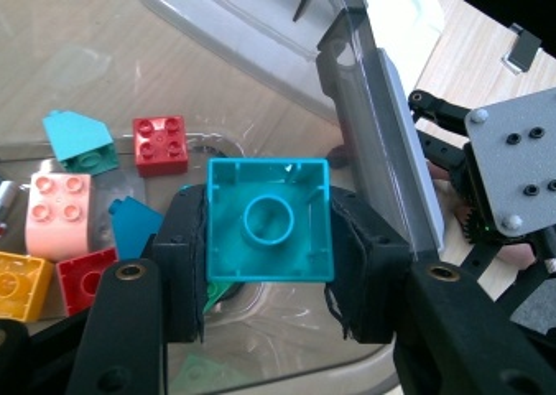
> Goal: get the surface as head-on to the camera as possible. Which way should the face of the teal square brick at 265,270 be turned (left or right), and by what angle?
turn it 6 deg left
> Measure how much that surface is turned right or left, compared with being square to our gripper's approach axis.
1 deg right
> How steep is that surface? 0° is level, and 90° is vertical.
9 deg
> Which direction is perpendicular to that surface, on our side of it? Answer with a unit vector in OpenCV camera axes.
(0.13, -0.26, -0.96)
